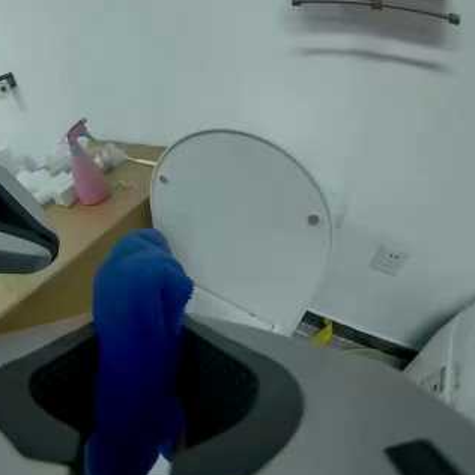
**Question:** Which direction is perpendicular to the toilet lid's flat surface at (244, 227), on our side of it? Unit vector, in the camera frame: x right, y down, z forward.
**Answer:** x=-0.41, y=0.61, z=-0.68

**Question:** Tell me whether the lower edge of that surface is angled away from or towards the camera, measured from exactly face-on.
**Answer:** Away

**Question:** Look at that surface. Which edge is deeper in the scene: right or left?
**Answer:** The left edge

